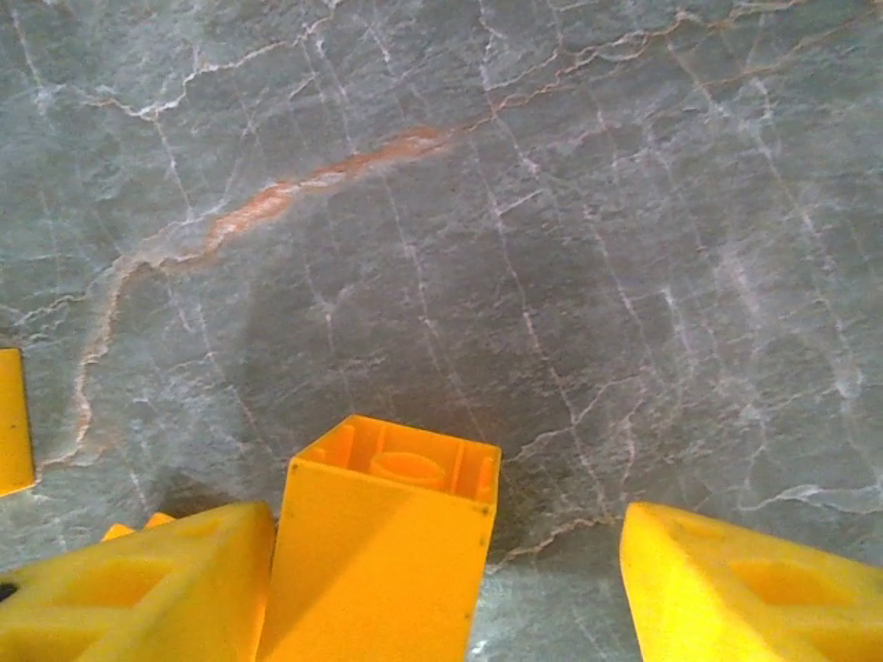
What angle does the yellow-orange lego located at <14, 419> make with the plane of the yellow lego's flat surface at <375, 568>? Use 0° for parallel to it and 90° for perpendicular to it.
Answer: 2 deg.
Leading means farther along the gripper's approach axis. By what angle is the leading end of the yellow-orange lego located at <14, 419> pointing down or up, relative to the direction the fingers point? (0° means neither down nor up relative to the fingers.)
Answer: Up by 65 deg.
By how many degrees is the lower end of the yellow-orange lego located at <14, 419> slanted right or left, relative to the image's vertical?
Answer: Right by 4 deg.
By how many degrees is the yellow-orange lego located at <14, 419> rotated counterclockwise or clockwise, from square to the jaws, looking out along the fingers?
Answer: Counterclockwise by 4 deg.
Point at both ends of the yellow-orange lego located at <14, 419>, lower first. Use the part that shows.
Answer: <19, 492> and <8, 349>
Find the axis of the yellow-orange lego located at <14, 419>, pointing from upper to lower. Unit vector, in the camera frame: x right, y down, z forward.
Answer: [0.06, 1.00, 0.02]
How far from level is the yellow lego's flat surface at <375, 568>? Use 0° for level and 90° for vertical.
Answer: 2 deg.
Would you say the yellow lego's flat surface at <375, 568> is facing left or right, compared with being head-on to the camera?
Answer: Left.
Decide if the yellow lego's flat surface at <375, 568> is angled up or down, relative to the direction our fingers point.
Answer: Up.
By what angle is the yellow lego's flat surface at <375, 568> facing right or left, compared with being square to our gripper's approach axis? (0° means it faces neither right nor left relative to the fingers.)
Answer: Left by 6 deg.
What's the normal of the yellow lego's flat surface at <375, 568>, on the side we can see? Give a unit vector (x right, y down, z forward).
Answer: [-0.11, 0.06, -0.99]
